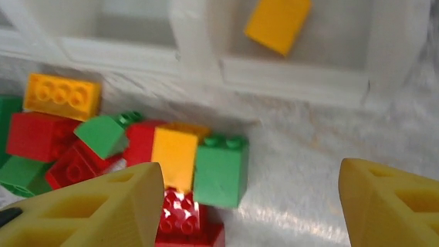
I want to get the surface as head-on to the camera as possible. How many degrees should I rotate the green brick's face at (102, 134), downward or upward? turn it 10 deg up
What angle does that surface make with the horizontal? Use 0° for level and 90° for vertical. 1 deg
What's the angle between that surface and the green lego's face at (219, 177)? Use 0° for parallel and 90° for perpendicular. 0 deg
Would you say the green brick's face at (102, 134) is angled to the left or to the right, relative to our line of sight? left
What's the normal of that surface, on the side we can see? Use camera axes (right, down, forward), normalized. (-0.27, 0.14, -0.95)
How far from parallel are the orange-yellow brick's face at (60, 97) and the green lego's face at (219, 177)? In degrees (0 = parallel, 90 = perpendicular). 3 deg
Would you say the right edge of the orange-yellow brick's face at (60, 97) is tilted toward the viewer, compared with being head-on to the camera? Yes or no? yes
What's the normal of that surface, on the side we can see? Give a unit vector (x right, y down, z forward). (-0.30, 0.09, -0.95)
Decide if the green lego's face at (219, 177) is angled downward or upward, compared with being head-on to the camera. down
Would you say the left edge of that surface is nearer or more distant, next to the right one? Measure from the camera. more distant
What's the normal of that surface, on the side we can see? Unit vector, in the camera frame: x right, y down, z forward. (-0.27, 0.13, -0.95)
